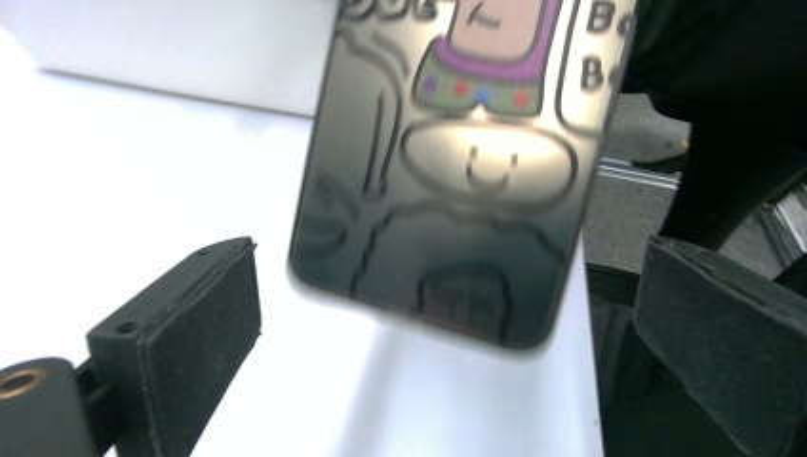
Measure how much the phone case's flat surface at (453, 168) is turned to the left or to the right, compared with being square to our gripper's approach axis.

To the left by 9°.

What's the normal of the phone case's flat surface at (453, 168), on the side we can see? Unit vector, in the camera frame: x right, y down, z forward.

(-0.16, 0.06, -0.99)

